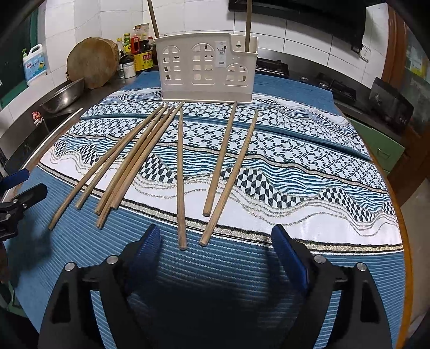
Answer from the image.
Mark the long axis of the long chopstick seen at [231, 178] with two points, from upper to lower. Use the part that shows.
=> [258, 111] and [202, 246]
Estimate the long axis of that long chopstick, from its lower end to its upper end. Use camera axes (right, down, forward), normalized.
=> (0.36, -0.68, 0.64)
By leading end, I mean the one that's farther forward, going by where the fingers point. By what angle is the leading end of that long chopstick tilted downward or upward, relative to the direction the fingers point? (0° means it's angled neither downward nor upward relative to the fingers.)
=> Upward by 35 degrees
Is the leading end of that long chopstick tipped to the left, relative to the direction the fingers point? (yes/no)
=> No
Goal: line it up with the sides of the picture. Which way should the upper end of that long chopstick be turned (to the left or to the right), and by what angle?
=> Turn it to the left by 23 degrees
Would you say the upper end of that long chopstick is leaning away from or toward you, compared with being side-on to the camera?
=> Away from me
